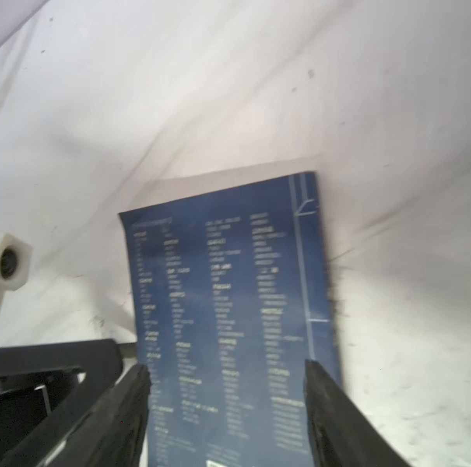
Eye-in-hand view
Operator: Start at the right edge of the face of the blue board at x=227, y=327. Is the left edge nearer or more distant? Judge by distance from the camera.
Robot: More distant.
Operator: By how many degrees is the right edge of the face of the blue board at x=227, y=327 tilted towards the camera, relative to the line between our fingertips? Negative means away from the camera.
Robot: 27
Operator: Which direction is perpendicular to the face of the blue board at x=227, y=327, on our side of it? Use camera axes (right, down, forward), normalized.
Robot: [-0.41, 0.06, -0.91]
